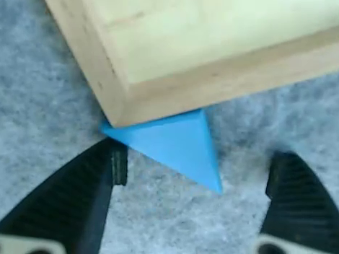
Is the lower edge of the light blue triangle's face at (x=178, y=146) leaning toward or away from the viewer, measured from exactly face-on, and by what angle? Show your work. Normal (right, down, forward): [-0.07, 0.61, -0.79]
Result: 41° away
